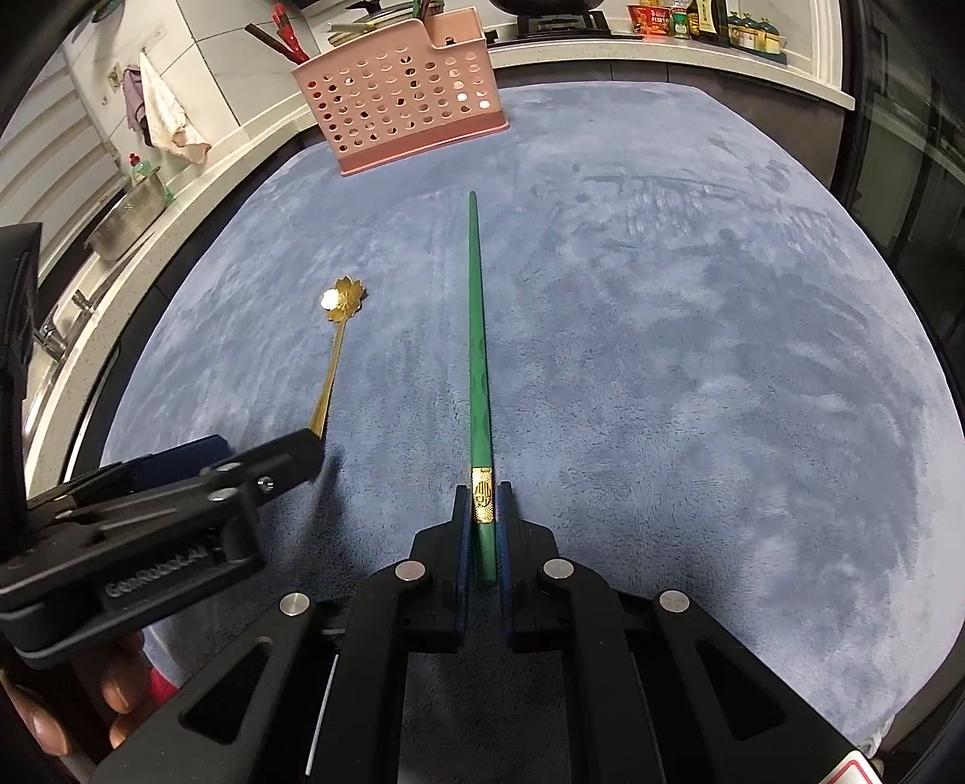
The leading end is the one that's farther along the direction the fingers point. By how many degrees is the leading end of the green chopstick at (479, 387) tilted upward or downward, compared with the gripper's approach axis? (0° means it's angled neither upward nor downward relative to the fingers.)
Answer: up by 44°
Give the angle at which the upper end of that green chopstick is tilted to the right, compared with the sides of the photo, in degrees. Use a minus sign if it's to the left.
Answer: -2
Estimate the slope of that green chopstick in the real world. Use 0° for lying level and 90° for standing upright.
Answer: 1°
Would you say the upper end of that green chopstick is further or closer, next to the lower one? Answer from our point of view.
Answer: further
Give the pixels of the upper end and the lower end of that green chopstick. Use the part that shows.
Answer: (472, 192) and (486, 583)
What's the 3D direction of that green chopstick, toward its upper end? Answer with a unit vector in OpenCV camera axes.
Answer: [-0.03, -0.83, 0.55]
